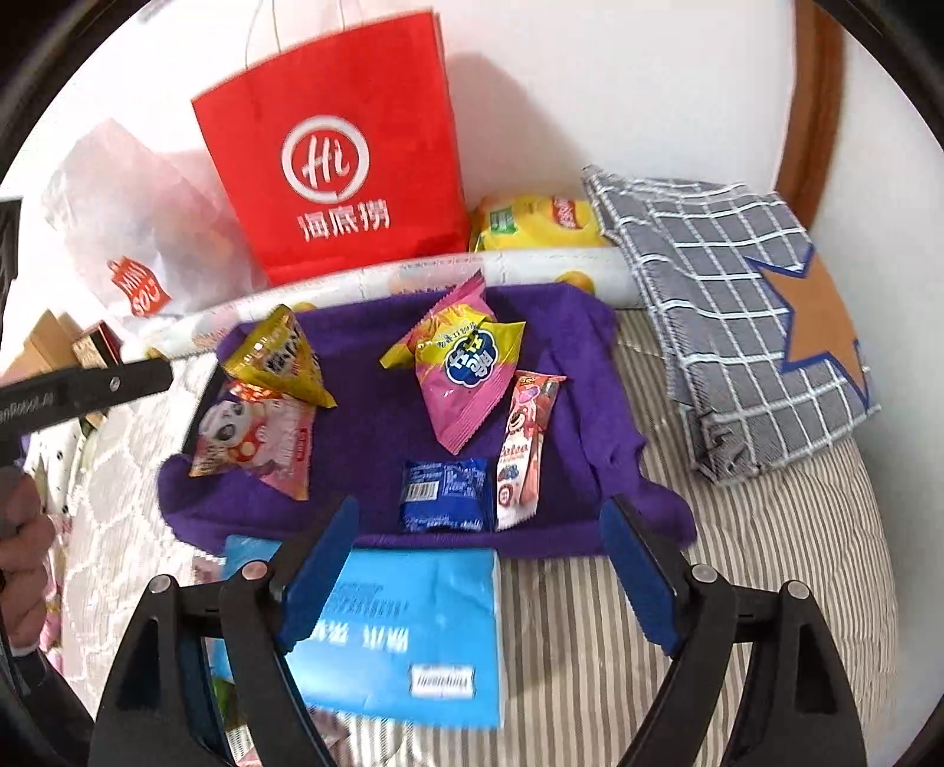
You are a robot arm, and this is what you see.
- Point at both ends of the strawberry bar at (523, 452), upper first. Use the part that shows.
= (532, 372) and (512, 532)
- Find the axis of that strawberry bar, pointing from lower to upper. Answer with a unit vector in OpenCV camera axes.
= (0.18, -0.74, 0.65)
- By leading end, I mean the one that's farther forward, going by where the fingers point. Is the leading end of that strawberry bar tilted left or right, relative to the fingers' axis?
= Right
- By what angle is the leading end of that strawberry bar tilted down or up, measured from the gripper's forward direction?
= 37 degrees up
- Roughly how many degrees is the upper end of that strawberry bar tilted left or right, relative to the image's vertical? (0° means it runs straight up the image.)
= 7 degrees right
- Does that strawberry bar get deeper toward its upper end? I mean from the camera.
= Yep
